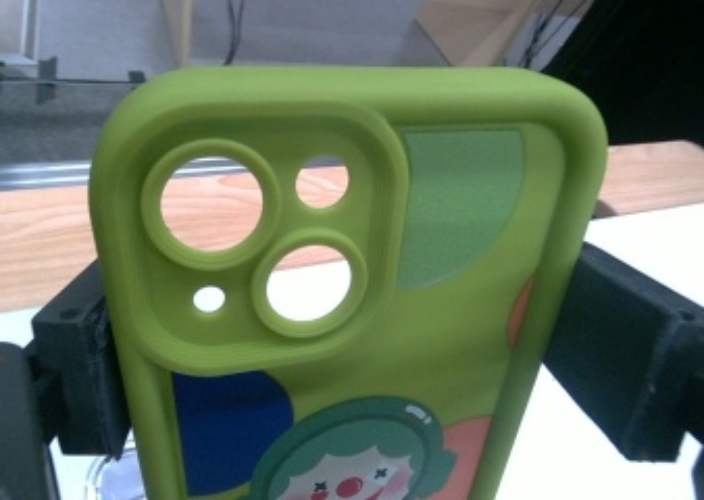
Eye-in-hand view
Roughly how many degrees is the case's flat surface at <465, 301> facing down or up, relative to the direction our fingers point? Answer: 8° down.
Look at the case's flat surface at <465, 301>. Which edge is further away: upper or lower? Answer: The lower edge.
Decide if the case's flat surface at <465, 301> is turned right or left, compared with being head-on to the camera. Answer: Right.
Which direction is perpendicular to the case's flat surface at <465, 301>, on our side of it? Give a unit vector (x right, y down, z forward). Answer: (0.31, 0.42, -0.85)
